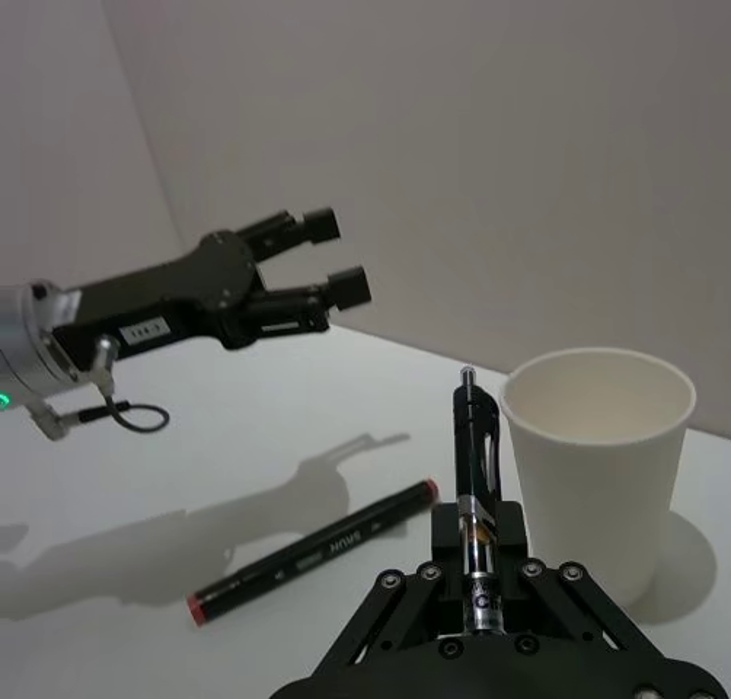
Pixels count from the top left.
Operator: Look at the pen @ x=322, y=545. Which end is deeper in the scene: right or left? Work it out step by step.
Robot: Ends: right x=436, y=486; left x=191, y=612
Axis, left to right (right, down, forward): (0.88, -0.31, 0.36)
Result: the right end
